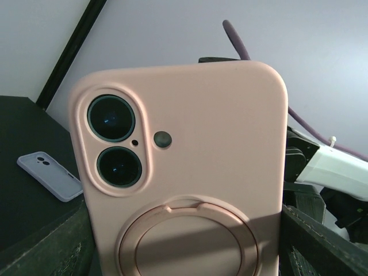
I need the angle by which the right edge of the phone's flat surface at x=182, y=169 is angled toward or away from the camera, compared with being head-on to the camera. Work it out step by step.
Normal (right, down, forward): x=0.02, y=0.21, z=-0.98
Result: away from the camera by 1°
